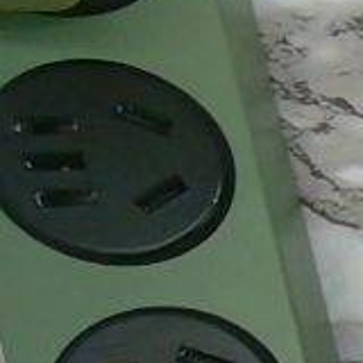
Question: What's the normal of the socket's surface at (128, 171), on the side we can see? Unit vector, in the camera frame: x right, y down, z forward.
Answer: x=-0.22, y=-0.28, z=-0.94

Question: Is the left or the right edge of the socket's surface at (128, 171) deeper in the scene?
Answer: left

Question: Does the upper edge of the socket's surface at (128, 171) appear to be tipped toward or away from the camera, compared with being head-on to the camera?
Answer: away

